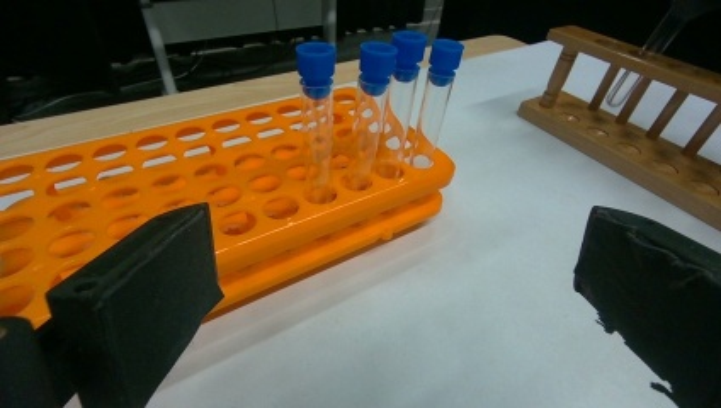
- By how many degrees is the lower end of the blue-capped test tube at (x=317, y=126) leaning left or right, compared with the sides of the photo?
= 1° right.
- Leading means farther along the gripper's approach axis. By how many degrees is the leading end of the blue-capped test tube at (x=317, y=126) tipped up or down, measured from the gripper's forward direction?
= 64° down.
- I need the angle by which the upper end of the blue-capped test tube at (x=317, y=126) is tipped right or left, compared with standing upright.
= 0°.
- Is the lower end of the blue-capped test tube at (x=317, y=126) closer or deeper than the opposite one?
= Deeper.
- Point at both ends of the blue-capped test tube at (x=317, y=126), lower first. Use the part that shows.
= (x=318, y=203) and (x=316, y=43)
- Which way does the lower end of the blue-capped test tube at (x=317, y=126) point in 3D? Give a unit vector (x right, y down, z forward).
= [-0.07, 0.72, 0.69]
